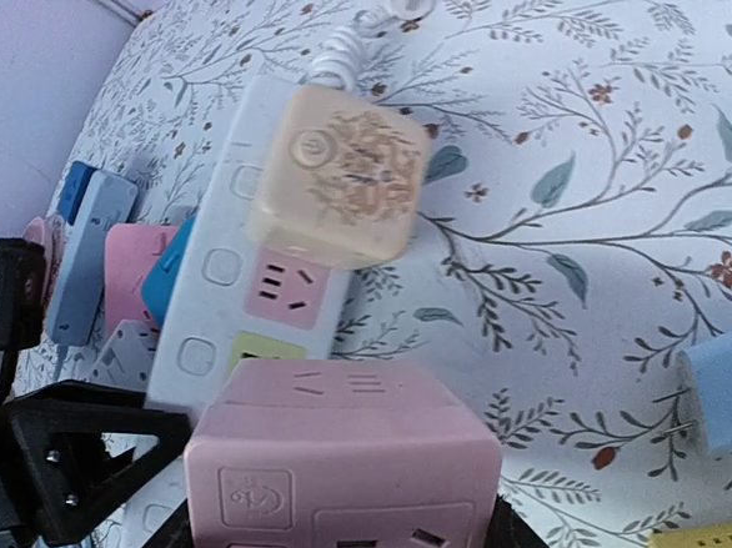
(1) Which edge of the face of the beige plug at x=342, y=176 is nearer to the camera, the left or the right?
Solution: the left edge
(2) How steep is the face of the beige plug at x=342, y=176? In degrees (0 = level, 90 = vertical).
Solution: 49 degrees
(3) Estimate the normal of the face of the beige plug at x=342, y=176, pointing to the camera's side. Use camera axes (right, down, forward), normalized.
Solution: x=0.31, y=-0.07, z=-0.95
